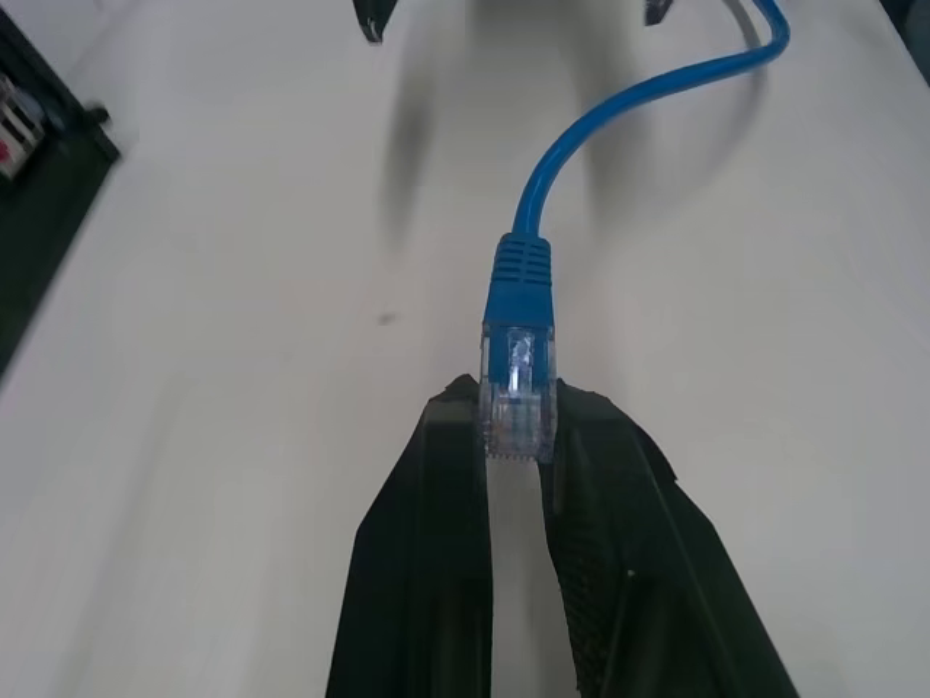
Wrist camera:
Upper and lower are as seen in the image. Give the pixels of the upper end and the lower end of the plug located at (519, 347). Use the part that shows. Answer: (524, 233) and (514, 460)
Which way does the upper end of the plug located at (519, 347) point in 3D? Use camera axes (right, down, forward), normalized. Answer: [0.09, -0.85, 0.52]
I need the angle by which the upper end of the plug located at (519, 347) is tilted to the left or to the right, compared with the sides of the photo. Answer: 3 deg to the right
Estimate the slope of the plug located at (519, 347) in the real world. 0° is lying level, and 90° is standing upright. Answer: 1 deg
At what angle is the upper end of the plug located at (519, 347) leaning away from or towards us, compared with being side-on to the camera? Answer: 33 deg away from us
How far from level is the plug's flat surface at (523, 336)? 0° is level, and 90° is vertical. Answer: 15 deg
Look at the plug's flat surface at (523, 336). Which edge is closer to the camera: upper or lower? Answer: the lower edge
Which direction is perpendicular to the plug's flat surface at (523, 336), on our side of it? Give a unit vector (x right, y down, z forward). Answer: [0.05, -0.52, -0.85]
